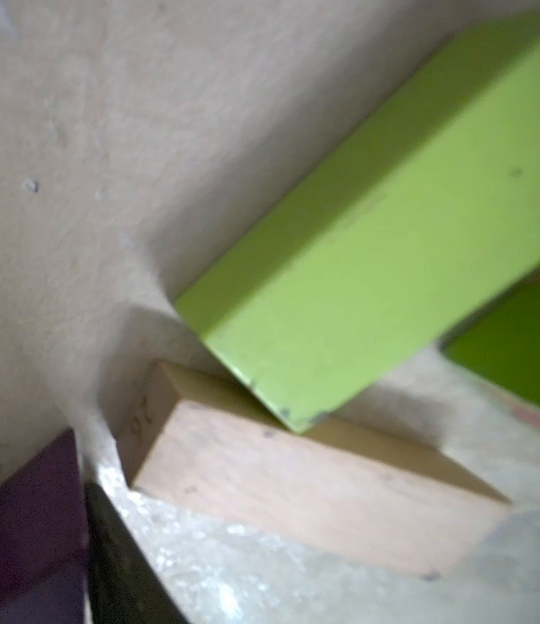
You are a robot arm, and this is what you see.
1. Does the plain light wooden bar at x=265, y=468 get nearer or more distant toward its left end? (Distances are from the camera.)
Nearer.
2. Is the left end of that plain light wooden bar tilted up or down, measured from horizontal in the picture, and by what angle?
Up by 18°.
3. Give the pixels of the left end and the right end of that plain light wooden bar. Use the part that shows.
x=121, y=421 and x=511, y=550
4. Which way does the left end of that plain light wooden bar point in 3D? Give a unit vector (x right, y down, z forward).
[-0.74, -0.30, -0.60]
